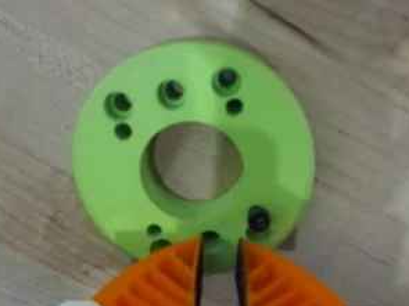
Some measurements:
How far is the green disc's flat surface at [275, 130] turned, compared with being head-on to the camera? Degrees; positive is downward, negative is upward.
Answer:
12
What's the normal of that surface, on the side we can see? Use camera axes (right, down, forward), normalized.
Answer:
(-0.04, 0.24, -0.97)
